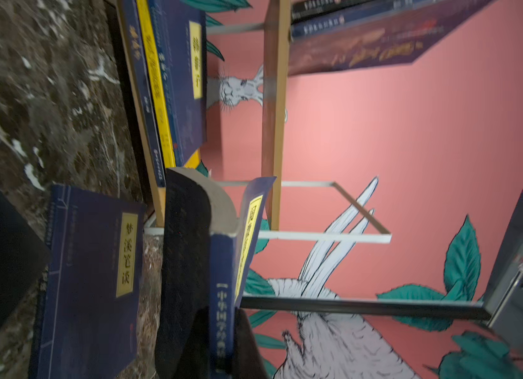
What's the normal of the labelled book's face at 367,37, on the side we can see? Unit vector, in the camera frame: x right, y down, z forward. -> x=0.08, y=0.98, z=0.16
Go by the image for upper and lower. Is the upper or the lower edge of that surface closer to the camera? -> upper
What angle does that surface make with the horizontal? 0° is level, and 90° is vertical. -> 85 deg
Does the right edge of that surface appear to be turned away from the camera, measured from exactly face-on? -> yes
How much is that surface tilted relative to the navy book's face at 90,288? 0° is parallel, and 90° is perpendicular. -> 87 deg
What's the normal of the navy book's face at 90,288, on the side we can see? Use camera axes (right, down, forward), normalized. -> x=1.00, y=-0.03, z=0.02
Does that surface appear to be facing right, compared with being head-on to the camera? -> yes
